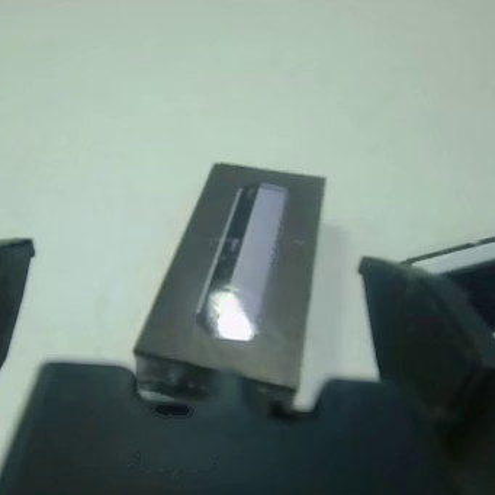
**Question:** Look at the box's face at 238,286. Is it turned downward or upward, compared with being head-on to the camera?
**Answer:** up

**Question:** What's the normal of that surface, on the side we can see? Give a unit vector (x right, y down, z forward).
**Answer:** [0.07, -0.71, -0.70]

